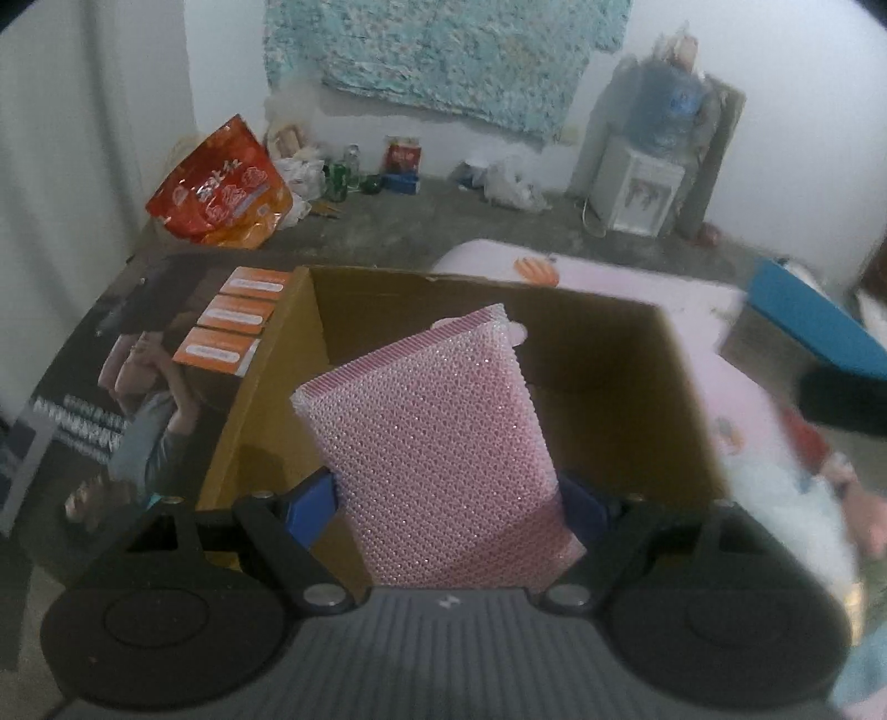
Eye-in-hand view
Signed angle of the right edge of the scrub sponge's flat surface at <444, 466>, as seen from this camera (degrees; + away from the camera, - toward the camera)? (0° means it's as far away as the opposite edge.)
1
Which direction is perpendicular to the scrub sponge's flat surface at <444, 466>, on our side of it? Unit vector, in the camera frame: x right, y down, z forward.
[0.02, -0.08, -1.00]
